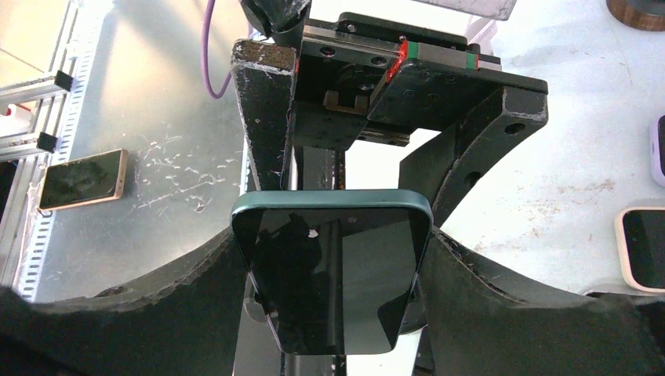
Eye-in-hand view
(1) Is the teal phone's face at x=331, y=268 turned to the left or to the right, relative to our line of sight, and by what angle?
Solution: 0°.
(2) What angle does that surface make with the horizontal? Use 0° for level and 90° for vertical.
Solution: 57°.
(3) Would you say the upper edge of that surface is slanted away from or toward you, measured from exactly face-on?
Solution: Toward me.
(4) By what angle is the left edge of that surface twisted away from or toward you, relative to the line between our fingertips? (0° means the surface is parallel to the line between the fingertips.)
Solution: 1° toward me.
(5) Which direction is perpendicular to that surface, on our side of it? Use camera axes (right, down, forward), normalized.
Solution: x=0.00, y=0.62, z=-0.78
